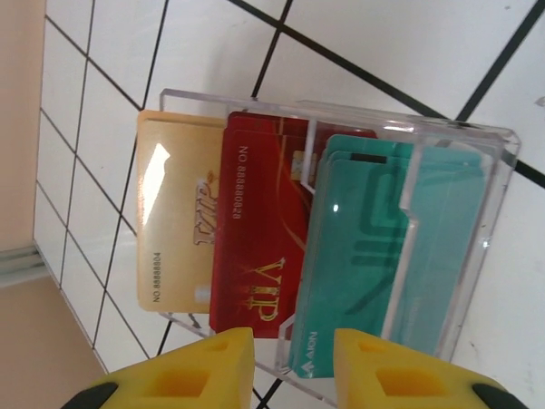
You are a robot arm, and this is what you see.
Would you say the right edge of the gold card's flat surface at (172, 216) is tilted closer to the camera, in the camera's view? Yes
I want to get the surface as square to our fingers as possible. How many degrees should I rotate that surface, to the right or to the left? Turn it right by 5°
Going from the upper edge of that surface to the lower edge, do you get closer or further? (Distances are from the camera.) Further
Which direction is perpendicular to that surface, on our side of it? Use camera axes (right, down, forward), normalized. (-0.13, 0.25, -0.96)
